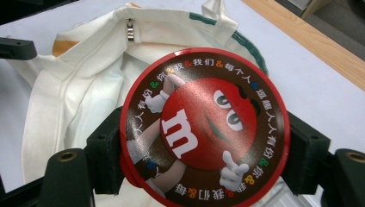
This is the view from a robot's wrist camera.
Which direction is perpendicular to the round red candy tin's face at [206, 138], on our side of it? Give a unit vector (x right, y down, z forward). x=0.00, y=-0.18, z=-0.98
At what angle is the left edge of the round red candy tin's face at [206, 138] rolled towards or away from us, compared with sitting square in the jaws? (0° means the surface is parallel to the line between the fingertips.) 1° away.
